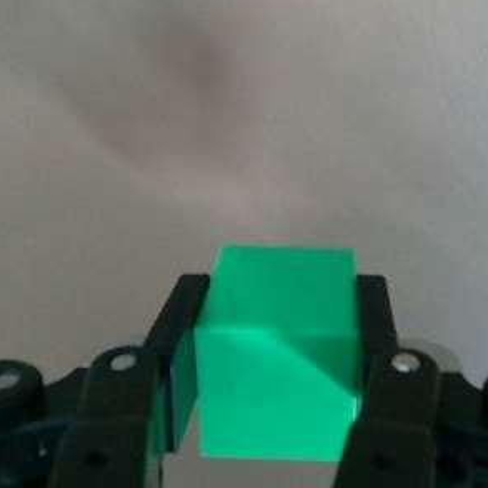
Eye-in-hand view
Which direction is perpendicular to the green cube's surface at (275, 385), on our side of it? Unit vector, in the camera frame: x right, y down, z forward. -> [-0.14, 0.43, -0.89]
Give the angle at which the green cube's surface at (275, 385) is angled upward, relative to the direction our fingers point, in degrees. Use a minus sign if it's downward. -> -7
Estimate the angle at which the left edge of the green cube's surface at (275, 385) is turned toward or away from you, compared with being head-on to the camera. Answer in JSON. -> {"direction": "away", "degrees": 7}
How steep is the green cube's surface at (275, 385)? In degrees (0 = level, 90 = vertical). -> 6°
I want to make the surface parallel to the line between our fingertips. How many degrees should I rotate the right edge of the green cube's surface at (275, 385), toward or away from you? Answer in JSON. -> {"turn": "away", "degrees": 2}
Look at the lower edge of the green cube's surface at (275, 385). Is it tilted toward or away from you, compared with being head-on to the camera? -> Away
